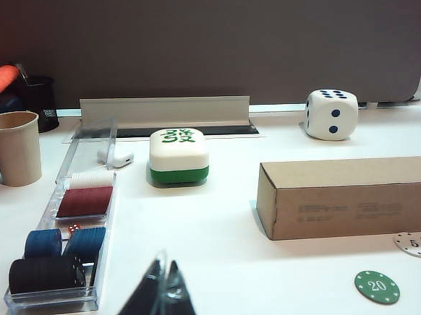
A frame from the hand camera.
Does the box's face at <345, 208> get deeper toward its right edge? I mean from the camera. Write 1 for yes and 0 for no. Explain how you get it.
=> Normal (right, down, forward): x=0.13, y=0.40, z=-0.91
Result: 1
